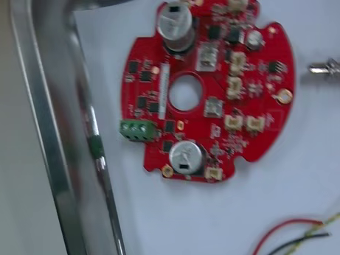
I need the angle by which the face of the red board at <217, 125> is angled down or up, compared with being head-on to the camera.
Up by 9°
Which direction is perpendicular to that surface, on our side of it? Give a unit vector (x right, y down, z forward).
[-0.23, -0.16, -0.96]
